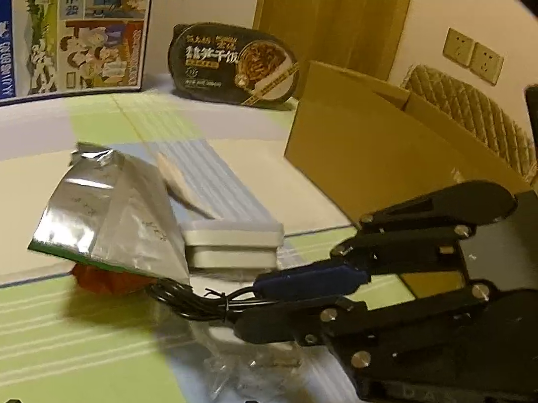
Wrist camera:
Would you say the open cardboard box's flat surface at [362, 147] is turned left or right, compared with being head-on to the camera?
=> left
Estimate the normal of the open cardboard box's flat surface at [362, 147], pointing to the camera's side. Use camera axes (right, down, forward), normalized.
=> [-0.80, 0.10, -0.59]
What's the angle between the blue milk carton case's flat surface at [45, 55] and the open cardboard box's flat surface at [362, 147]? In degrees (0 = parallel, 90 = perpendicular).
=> 88 degrees
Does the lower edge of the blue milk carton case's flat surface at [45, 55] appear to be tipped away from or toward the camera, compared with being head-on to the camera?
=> away
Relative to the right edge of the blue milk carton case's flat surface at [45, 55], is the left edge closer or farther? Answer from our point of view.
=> closer
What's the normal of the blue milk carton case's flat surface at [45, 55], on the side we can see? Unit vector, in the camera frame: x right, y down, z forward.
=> [0.55, 0.59, -0.59]
